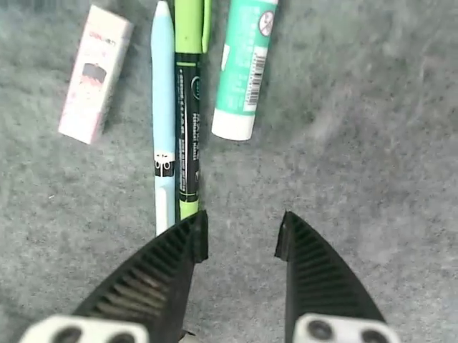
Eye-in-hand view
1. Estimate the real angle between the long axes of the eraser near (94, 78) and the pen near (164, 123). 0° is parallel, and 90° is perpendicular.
20 degrees.
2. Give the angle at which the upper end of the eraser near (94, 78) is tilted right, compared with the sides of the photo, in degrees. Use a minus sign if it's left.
16
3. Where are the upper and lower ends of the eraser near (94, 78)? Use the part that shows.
(112, 13) and (76, 141)
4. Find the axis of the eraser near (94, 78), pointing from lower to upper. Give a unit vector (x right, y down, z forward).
(0.37, -0.90, -0.24)
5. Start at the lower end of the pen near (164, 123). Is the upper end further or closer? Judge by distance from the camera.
Closer.
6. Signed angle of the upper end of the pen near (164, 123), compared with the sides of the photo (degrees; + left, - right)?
1
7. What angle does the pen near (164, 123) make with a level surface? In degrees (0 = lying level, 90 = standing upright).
1 degree.
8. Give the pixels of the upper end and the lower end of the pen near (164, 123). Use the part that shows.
(162, 0) and (165, 234)
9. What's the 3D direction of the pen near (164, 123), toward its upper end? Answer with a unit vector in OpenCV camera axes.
(0.05, -0.94, -0.35)
